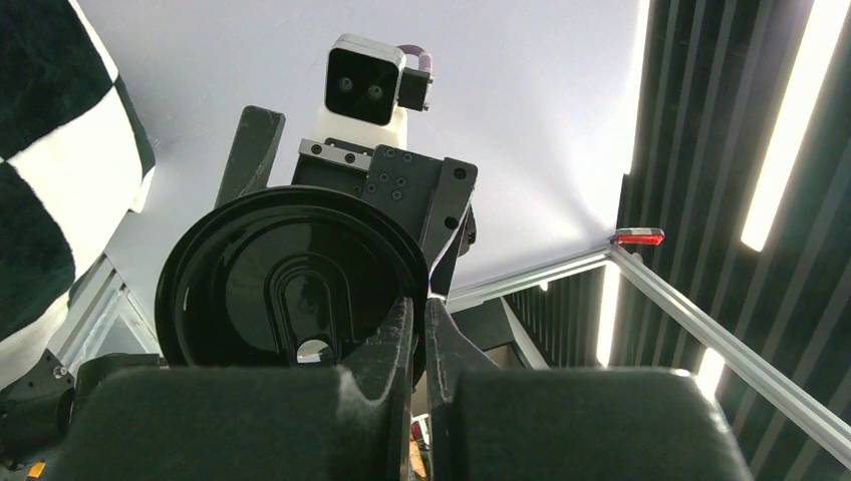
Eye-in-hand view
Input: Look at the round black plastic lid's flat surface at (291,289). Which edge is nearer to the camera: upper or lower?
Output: upper
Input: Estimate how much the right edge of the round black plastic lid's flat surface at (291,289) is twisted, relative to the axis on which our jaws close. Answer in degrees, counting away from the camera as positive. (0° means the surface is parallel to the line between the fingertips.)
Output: 5
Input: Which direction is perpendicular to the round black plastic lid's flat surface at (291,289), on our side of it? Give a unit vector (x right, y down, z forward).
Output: (0.08, 0.21, -0.97)
